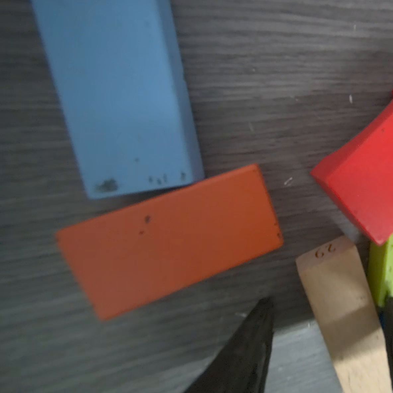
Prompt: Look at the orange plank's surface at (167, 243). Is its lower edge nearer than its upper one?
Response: nope

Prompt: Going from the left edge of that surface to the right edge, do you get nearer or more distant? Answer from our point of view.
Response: nearer

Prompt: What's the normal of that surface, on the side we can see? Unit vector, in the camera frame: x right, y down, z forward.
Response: [-0.28, 0.18, -0.94]

